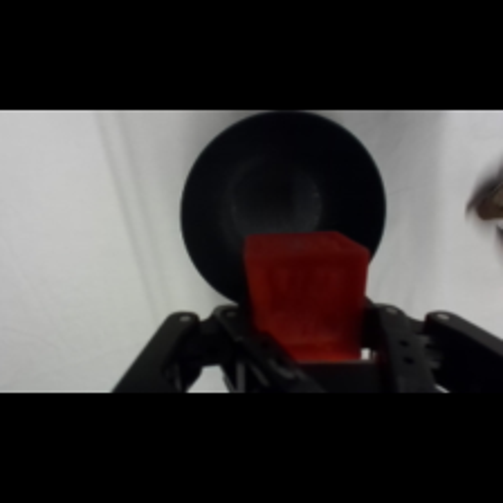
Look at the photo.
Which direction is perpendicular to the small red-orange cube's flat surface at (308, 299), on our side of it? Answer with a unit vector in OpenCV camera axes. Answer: [0.01, 0.19, -0.98]
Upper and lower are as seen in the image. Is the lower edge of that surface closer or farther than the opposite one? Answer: Farther.
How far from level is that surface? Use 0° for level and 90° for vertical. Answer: 6 degrees.
